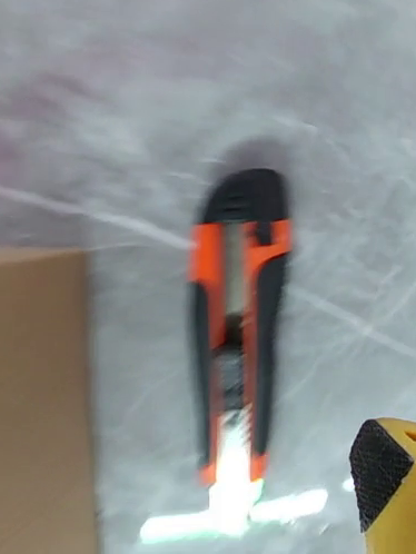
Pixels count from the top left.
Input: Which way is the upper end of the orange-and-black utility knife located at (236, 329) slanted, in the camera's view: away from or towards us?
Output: towards
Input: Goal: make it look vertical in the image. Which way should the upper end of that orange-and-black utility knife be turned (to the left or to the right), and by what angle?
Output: turn it left by 3 degrees
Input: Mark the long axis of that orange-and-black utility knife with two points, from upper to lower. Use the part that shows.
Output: (239, 167) and (224, 486)
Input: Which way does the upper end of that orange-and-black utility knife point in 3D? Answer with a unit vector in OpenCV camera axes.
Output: (0.02, -0.99, -0.16)
